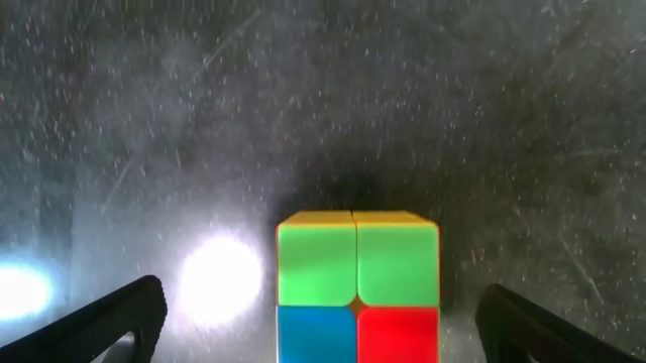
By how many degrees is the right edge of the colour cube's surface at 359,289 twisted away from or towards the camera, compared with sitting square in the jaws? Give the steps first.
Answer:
Normal (right, down, forward): (-0.06, -0.05, -1.00)
Line between the fingertips: (1.00, 0.02, 0.00)
Result: towards by 3 deg
